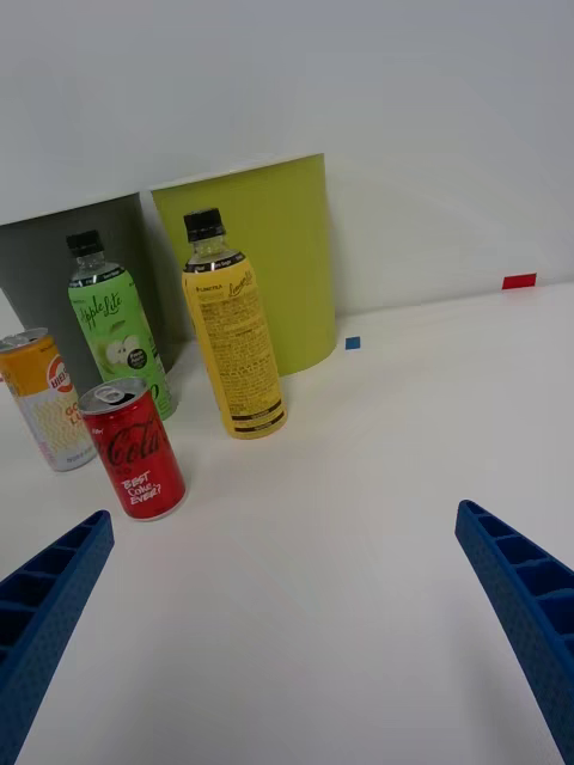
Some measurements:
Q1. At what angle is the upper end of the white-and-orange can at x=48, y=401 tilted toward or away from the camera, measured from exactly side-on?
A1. 19 degrees toward

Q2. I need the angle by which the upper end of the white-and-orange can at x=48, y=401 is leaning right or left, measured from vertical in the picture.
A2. 17 degrees left

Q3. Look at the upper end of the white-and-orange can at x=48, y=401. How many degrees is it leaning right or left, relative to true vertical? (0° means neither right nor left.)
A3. 8 degrees right

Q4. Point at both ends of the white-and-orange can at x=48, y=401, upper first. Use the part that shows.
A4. x=27, y=330 and x=69, y=469

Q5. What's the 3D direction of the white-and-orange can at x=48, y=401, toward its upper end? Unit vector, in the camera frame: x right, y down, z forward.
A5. [-0.09, -0.93, -0.36]

